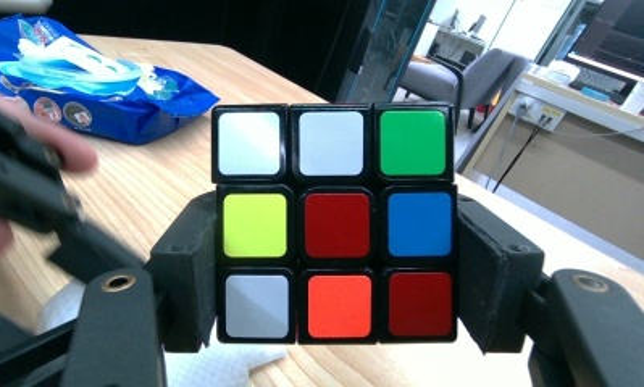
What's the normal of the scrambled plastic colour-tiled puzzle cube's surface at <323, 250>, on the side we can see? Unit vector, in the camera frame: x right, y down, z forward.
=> [0.01, -0.01, -1.00]
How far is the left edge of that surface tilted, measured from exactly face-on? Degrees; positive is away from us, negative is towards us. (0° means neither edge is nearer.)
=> -1
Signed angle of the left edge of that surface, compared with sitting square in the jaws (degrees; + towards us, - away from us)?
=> -3
